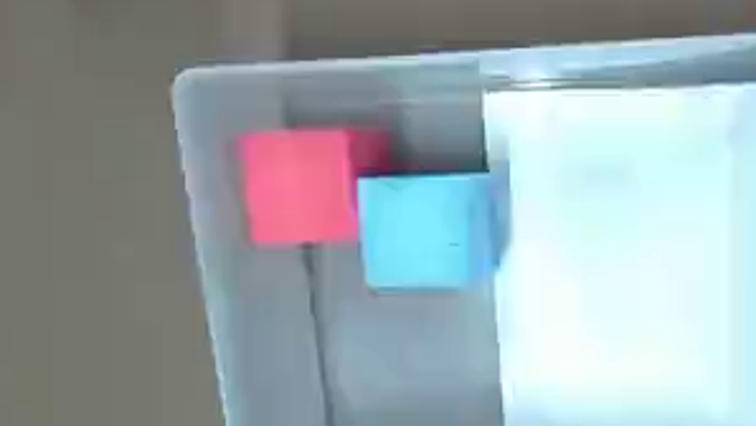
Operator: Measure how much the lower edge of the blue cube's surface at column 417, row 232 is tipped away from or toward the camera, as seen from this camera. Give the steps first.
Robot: Normal (right, down, forward): [-0.30, 0.07, -0.95]
Result: 5 deg away from the camera.
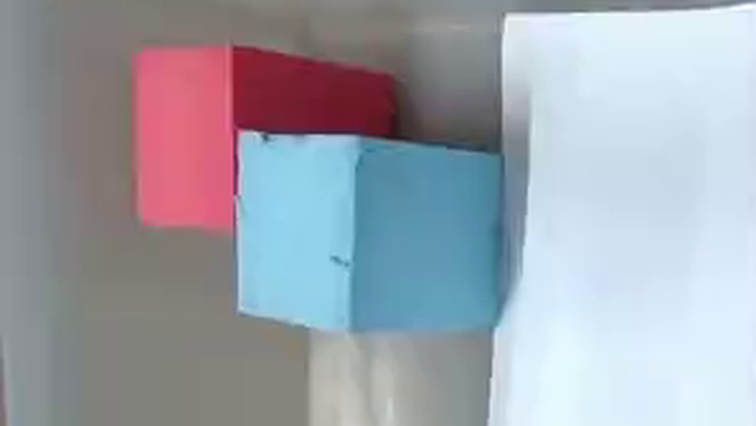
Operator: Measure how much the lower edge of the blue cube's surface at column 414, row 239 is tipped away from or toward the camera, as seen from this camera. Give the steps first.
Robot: Normal (right, down, forward): [0.57, 0.03, -0.82]
Result: 4 deg away from the camera.
